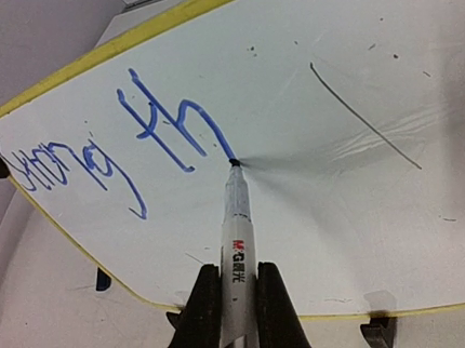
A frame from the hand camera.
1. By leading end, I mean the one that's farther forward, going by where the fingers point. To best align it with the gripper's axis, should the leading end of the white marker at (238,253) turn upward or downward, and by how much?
Turn it 8 degrees up.
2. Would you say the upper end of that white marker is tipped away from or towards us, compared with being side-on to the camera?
Away.
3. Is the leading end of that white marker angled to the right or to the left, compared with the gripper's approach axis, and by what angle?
1 degree left.
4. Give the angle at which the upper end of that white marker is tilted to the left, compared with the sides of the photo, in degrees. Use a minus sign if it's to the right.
1
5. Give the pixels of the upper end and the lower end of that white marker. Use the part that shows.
(237,159) and (239,347)
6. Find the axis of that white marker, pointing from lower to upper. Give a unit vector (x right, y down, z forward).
x=0.01, y=-0.52, z=0.85
